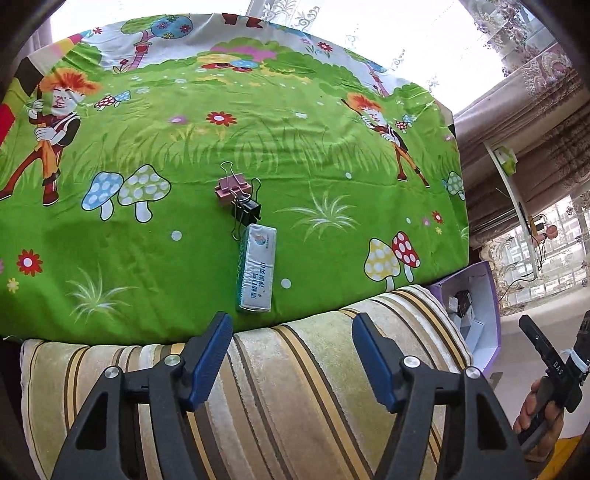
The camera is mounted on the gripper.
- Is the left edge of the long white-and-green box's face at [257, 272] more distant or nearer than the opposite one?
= Nearer.
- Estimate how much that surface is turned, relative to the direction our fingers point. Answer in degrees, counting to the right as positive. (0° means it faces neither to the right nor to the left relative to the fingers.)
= 20
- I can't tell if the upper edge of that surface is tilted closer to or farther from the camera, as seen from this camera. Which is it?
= Farther from the camera.
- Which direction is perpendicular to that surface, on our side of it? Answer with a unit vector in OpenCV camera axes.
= x=0.32, y=-0.36, z=-0.88
